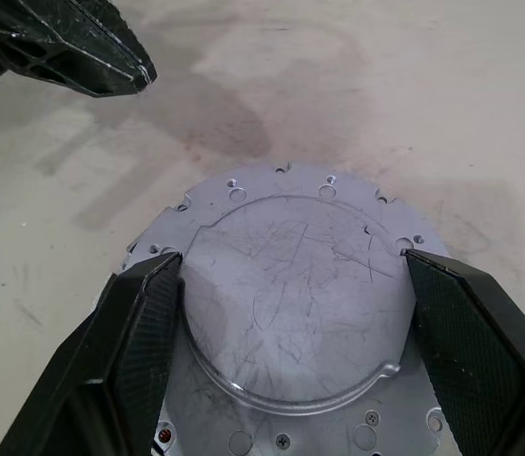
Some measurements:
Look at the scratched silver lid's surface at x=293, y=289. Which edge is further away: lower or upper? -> upper
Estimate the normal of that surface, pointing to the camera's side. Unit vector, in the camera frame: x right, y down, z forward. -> (-0.01, -0.56, -0.83)
